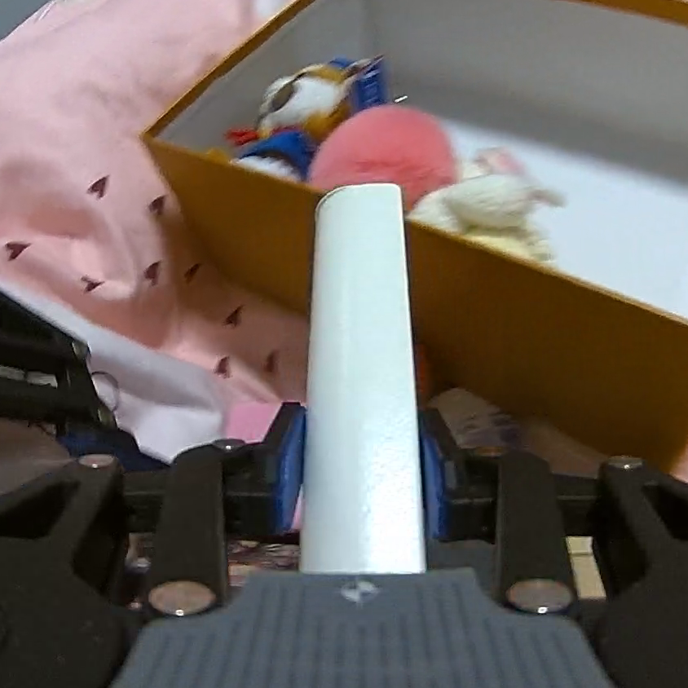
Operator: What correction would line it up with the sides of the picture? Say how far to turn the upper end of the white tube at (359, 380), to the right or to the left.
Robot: 0°
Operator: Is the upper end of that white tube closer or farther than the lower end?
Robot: farther
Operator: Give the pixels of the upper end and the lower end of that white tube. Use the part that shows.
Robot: (359, 184) and (359, 574)
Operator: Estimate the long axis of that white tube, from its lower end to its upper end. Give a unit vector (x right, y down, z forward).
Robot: (0.02, -0.82, 0.57)
